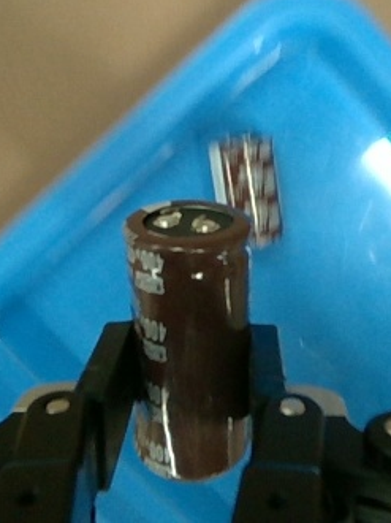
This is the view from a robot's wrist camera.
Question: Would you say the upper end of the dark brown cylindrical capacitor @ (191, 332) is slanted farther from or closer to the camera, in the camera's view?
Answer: closer to the camera

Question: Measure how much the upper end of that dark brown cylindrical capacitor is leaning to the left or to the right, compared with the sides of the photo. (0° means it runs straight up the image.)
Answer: 0 deg

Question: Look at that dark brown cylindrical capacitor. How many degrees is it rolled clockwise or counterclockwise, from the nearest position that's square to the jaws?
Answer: 2 deg clockwise

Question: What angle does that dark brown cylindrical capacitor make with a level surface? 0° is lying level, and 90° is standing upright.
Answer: 4 deg

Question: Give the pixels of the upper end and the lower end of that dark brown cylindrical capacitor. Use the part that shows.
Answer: (191, 201) and (192, 479)

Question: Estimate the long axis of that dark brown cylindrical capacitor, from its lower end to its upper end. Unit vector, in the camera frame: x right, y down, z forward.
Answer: x=-0.01, y=-0.92, z=-0.38

